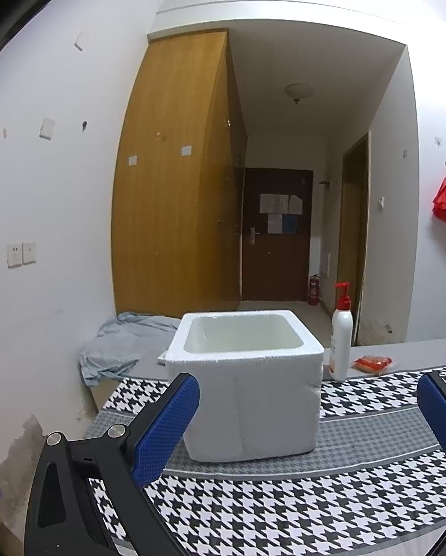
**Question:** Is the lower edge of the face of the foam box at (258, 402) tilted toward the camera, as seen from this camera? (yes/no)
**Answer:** No.

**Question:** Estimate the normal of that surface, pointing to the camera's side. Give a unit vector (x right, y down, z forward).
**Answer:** (0.00, 0.15, -0.99)

